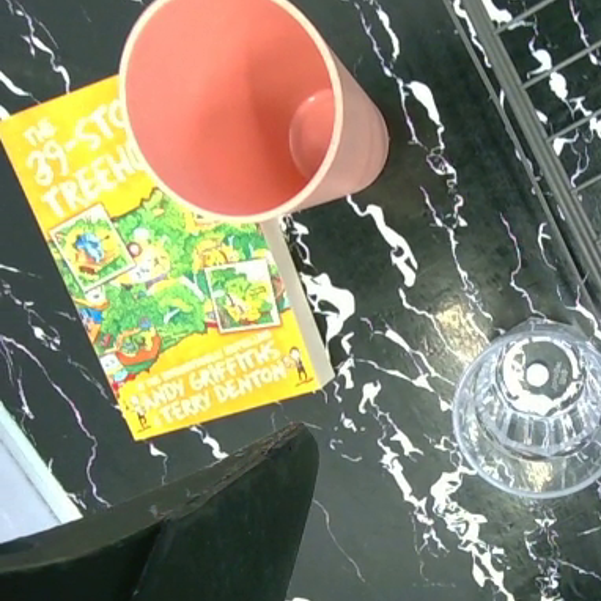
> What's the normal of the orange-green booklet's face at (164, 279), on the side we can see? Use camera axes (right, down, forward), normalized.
x=-0.38, y=0.15, z=-0.91
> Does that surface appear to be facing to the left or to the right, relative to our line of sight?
Left.
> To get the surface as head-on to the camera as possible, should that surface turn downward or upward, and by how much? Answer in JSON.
{"turn": "up", "degrees": 9}
